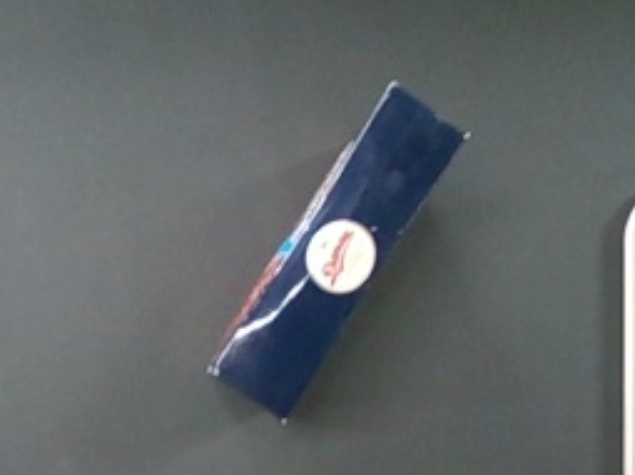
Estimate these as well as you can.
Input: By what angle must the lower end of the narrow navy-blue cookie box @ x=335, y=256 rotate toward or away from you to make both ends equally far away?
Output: Turn it 2° away from me
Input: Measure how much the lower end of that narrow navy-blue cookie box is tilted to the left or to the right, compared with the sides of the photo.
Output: 32° left
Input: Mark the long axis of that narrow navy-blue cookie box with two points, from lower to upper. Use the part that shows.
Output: x=247, y=396 and x=430, y=105
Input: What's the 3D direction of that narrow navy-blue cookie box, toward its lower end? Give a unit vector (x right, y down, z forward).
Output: [-0.53, 0.85, -0.04]
